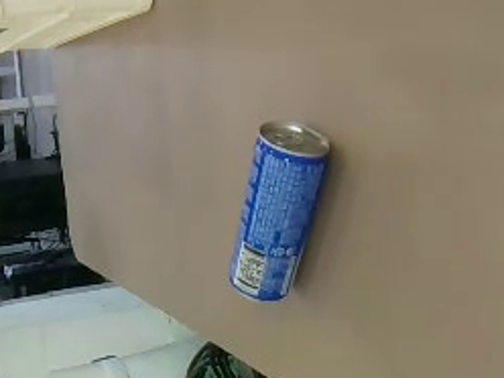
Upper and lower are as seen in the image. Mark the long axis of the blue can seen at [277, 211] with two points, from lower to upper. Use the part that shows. [254, 299] and [299, 123]
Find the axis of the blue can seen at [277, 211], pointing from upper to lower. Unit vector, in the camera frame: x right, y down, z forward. [-0.20, 0.87, 0.45]
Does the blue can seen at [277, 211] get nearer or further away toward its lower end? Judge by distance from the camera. Further away
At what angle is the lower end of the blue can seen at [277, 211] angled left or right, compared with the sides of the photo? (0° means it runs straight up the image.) 14° left
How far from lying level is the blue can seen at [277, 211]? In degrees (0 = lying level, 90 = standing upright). 1°
